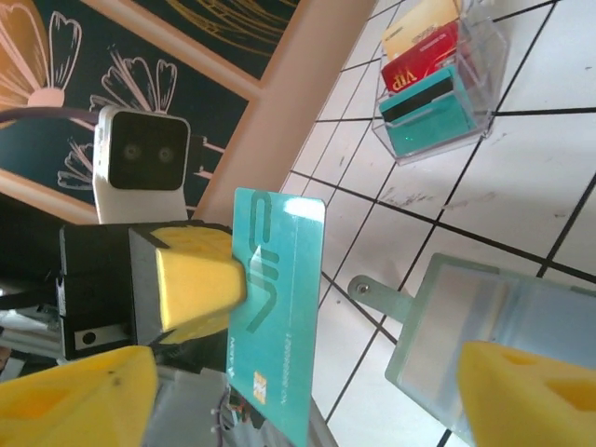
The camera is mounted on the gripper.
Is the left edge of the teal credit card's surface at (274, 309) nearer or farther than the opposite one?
farther

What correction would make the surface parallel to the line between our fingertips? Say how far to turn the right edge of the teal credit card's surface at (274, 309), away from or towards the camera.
turn it 48° away from the camera

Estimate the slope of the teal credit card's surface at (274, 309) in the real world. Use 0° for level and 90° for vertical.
29°

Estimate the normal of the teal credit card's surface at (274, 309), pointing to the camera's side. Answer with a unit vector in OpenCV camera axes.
[-0.75, 0.02, -0.66]

